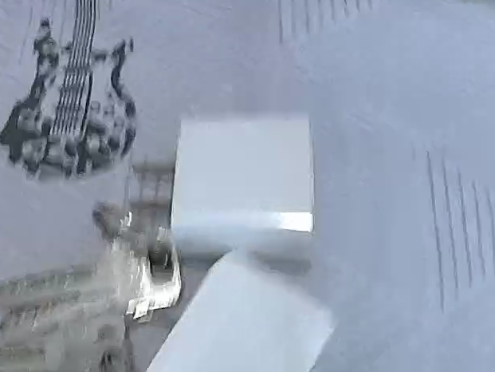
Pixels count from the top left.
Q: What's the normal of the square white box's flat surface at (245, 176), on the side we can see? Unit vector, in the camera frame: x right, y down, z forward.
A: [-0.04, -0.48, -0.88]
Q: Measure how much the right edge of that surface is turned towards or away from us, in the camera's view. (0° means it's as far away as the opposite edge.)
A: 3 degrees towards.
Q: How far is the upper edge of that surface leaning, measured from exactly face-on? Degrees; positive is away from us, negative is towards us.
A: 30
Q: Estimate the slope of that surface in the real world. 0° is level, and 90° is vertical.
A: 3 degrees.
